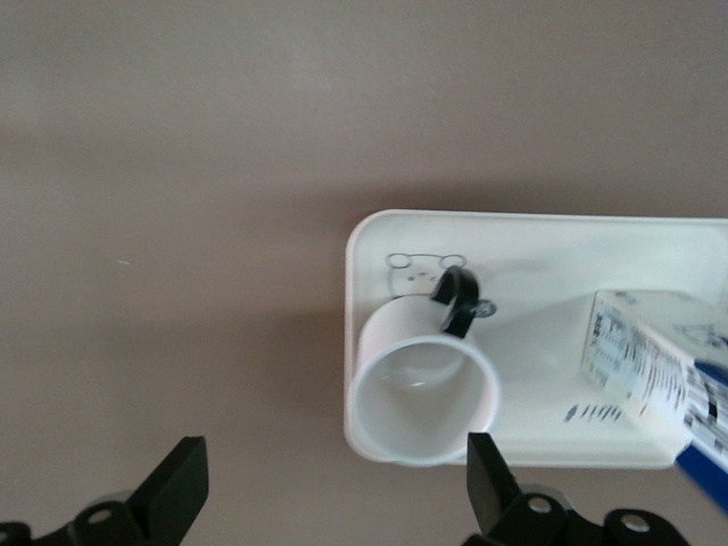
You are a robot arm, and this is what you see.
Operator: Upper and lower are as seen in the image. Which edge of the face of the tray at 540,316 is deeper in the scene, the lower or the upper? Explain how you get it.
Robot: Normal (right, down, forward): (-0.01, 0.30, -0.95)
Result: The lower edge.
